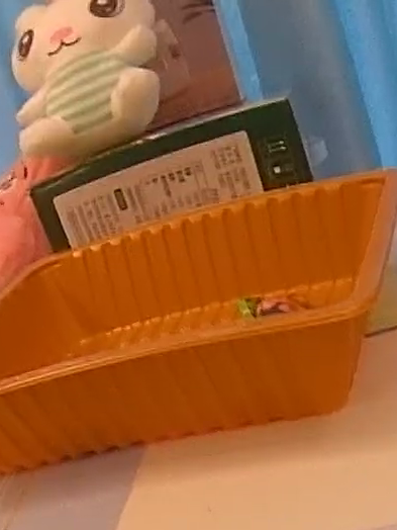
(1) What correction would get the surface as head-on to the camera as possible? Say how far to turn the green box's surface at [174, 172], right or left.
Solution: Turn it right by 9 degrees.
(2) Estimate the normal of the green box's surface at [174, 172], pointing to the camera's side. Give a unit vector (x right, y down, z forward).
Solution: (-0.13, 0.23, -0.96)
